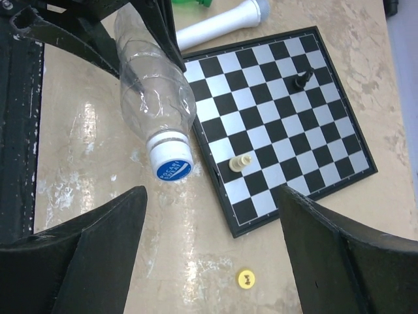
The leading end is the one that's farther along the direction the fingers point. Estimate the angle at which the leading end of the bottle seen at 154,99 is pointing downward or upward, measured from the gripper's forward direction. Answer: up by 17°
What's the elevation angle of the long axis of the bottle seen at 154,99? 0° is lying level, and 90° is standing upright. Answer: 17°
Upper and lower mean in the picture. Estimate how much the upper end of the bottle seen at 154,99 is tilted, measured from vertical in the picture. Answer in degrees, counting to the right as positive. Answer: -17
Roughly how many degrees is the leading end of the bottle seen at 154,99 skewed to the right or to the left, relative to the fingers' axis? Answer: left by 20°
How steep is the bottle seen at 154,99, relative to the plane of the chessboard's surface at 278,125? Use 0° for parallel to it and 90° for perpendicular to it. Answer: 17°
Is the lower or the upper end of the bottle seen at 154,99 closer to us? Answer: lower
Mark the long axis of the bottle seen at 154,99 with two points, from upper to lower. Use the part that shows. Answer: 125,4 and 178,178
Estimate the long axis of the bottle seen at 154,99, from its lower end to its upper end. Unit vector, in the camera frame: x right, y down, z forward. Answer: [-0.32, -0.87, 0.38]
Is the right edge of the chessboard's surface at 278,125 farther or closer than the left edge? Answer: farther
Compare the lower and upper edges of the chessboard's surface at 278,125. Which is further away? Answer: upper
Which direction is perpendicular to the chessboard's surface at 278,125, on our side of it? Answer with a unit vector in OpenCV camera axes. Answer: [0.21, -0.17, -0.96]
